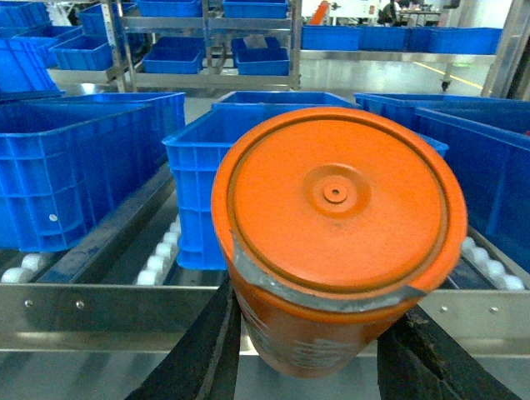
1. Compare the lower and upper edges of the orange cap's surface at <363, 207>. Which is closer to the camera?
lower
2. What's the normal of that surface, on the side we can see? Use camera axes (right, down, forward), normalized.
x=0.04, y=-0.34, z=-0.94
